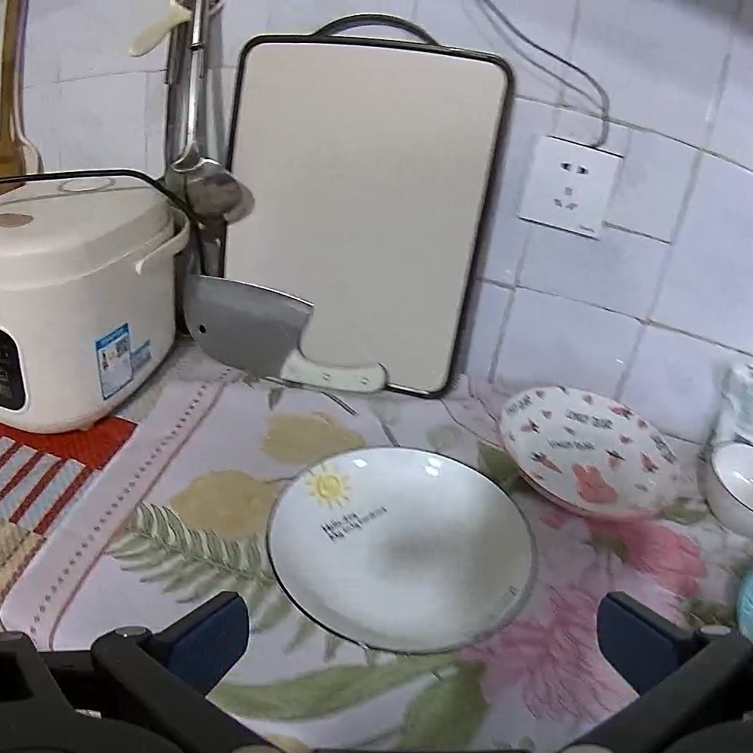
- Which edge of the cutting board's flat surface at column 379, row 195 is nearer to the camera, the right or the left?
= The right edge
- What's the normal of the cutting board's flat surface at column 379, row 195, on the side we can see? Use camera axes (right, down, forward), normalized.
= (-0.23, 0.40, -0.89)
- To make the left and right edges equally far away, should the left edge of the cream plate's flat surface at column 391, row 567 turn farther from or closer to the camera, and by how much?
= Turn it farther from the camera by 7°
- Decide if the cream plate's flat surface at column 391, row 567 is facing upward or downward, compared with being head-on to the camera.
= Upward
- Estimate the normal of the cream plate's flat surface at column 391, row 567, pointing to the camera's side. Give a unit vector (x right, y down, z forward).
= (0.09, -0.82, -0.56)
